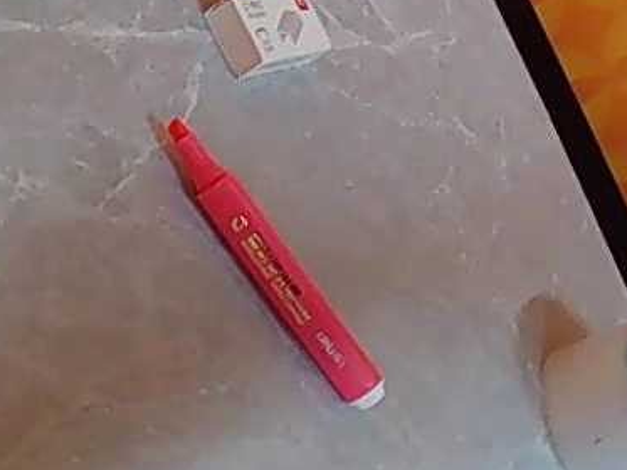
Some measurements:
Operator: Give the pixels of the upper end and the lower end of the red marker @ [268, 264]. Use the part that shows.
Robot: [167, 123] and [373, 405]
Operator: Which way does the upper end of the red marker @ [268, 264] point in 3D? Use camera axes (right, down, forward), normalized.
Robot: [-0.58, -0.80, -0.13]
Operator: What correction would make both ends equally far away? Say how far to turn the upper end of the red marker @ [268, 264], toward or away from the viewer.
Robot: turn it away from the viewer by 8°
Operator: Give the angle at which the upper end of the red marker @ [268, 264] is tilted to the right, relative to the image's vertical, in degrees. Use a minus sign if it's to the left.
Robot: -36
